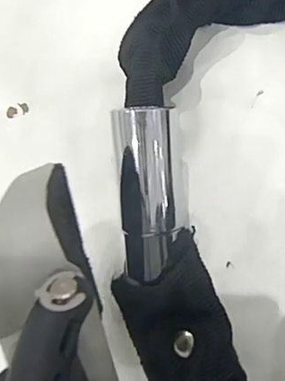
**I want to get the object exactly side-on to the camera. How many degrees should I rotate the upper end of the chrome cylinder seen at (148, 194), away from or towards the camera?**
0°.

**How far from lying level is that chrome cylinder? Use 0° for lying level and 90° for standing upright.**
19°.

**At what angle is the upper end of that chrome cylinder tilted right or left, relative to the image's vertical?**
Left by 5°.

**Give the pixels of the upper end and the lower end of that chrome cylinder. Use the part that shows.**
(140, 107) and (155, 281)

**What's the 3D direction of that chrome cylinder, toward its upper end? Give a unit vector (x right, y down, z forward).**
[-0.08, -1.00, 0.02]

